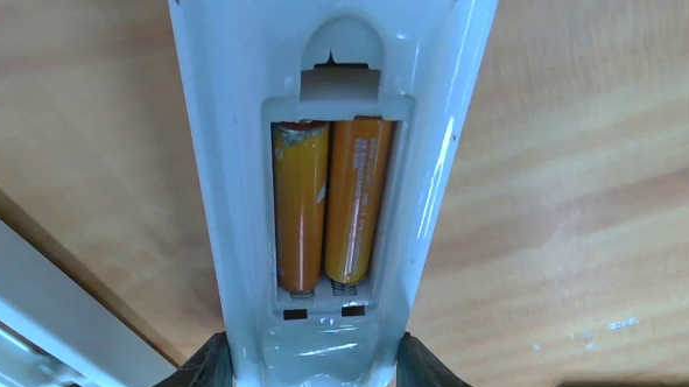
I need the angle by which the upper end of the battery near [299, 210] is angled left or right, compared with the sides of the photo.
1° right

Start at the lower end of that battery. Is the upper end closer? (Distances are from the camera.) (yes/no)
yes

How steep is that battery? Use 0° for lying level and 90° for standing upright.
2°

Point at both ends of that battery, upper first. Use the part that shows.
[300, 121] and [299, 295]

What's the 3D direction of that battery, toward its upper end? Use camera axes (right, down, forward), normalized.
[0.07, -0.81, -0.58]

